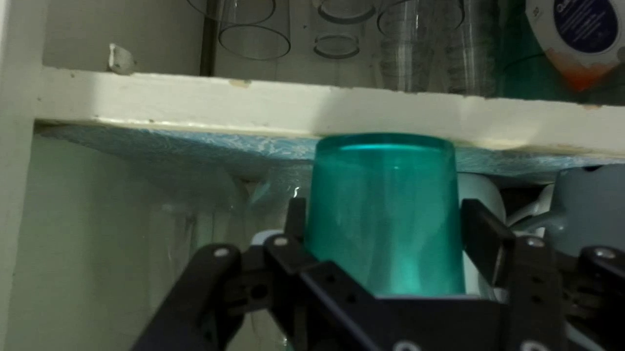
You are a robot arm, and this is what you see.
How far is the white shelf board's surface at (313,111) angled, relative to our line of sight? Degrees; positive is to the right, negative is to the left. 4
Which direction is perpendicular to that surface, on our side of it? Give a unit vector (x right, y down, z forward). (0.06, -0.03, -1.00)
